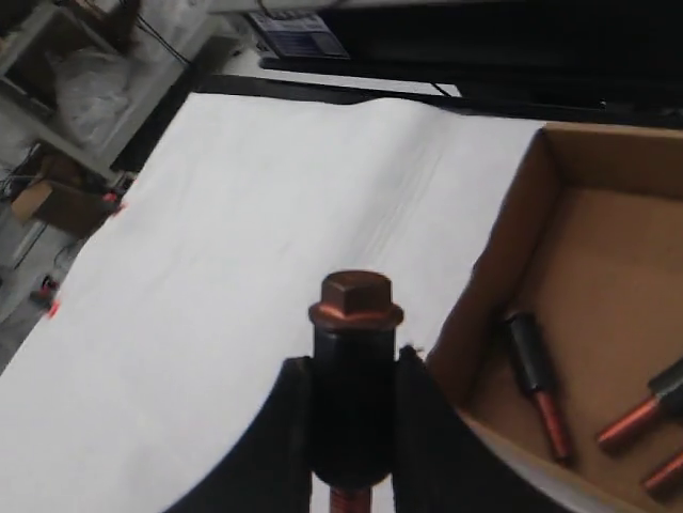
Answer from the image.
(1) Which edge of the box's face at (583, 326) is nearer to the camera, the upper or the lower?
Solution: the lower edge
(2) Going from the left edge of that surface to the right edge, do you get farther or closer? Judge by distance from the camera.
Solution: closer
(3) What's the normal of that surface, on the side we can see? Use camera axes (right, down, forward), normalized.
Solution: x=-0.54, y=-0.44, z=-0.71
